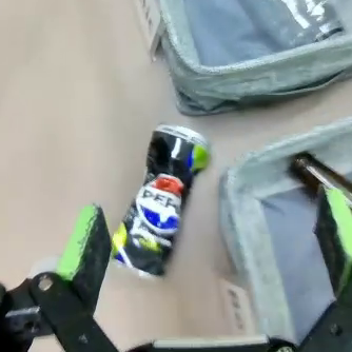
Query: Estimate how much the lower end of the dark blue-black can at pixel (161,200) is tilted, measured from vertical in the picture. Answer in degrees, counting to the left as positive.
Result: 20
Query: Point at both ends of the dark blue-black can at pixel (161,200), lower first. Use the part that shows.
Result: (134,271) and (186,128)
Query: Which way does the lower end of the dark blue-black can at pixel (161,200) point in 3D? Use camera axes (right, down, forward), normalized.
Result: x=-0.33, y=0.94, z=-0.08
